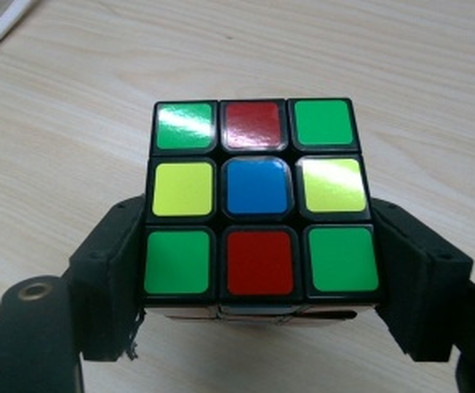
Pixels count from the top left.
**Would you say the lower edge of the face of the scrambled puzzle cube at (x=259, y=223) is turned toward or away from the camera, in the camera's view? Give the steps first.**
Normal (right, down, forward): [0.02, -0.39, -0.92]
Result: Toward

